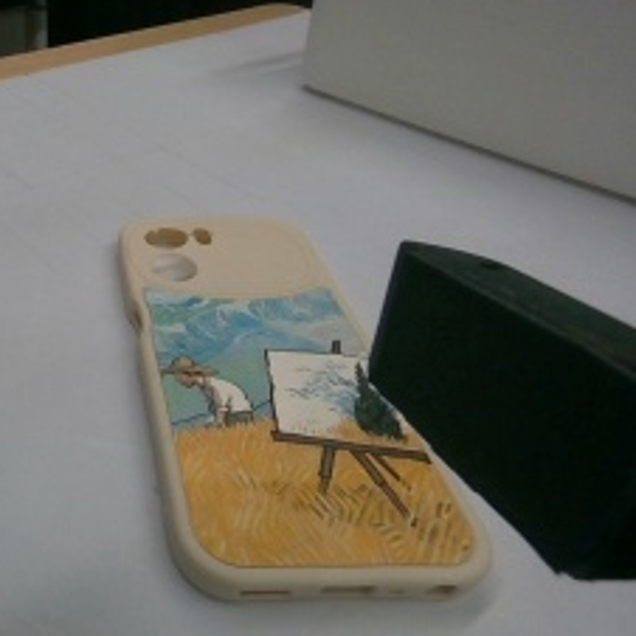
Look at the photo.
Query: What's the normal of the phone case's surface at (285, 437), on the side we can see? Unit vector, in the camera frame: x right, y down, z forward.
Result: (0.25, -0.77, -0.59)
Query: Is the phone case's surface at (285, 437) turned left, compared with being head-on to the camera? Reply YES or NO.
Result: NO
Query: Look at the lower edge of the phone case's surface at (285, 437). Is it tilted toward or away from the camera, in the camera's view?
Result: Toward the camera
